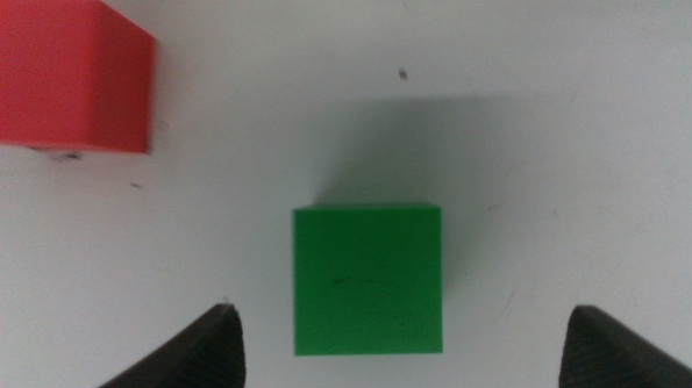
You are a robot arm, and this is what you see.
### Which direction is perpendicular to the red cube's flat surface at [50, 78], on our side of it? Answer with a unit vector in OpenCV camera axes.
x=0.12, y=0.10, z=-0.99

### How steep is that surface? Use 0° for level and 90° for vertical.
10 degrees

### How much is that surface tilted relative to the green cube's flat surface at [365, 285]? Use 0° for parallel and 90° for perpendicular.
10 degrees

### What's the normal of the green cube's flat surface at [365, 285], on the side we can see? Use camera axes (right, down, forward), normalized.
x=-0.03, y=0.02, z=-1.00

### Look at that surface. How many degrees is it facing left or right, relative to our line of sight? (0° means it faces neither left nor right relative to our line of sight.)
0 degrees

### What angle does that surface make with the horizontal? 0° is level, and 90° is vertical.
1 degree

